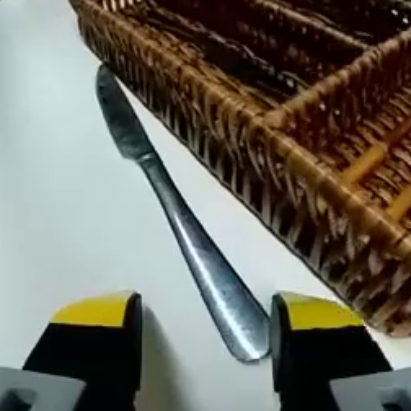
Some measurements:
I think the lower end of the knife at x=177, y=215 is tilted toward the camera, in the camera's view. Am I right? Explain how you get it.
Ends: lower x=266, y=355; upper x=95, y=69
Axis, upper to lower (right, down, forward): (0.47, 0.70, -0.53)
Result: Yep.

